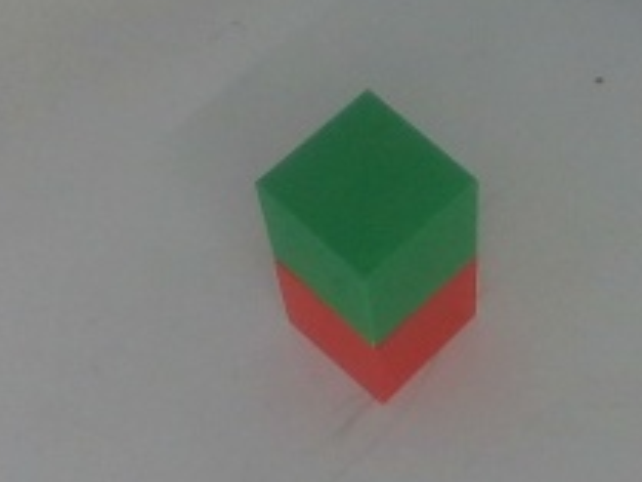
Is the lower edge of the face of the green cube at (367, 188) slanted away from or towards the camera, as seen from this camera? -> towards the camera
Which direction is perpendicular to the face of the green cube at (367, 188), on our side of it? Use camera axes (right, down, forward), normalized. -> (-0.09, -0.47, -0.88)
